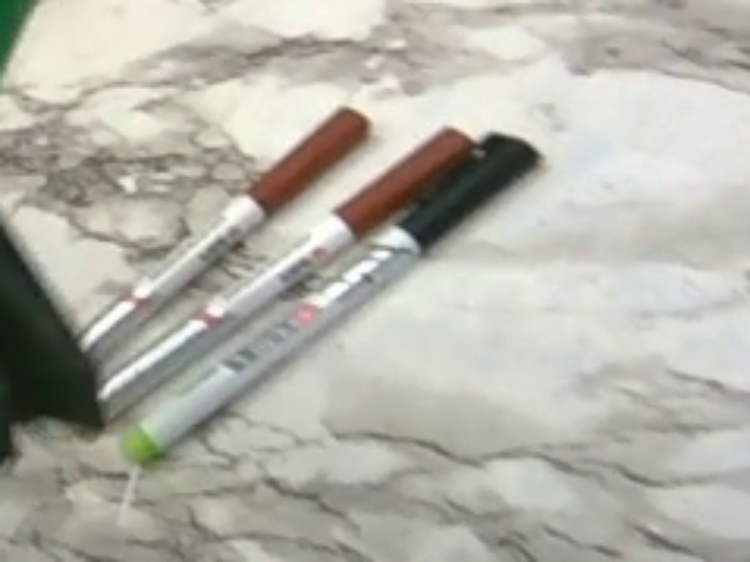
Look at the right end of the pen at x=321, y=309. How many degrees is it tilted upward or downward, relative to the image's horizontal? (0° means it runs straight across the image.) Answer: Upward by 38 degrees
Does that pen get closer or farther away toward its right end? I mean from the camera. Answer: Farther away
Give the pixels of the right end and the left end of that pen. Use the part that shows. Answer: x=530, y=144 and x=131, y=458
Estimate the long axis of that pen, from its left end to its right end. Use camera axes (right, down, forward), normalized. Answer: x=0.73, y=-0.64, z=0.24
